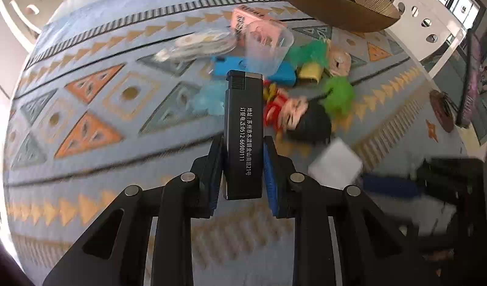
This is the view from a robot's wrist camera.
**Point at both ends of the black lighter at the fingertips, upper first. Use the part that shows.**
(243,70) and (243,200)

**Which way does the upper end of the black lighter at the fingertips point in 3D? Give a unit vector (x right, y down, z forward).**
x=0.00, y=-1.00, z=-0.05

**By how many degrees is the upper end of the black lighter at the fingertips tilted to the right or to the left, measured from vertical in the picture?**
0 deg

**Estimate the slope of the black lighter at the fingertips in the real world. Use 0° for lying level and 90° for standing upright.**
24 deg

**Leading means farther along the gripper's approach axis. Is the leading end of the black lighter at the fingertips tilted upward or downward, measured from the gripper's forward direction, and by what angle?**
63 deg upward

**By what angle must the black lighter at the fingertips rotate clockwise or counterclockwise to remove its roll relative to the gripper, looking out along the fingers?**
0 deg

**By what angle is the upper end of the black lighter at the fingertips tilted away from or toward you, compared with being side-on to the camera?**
1 deg toward me

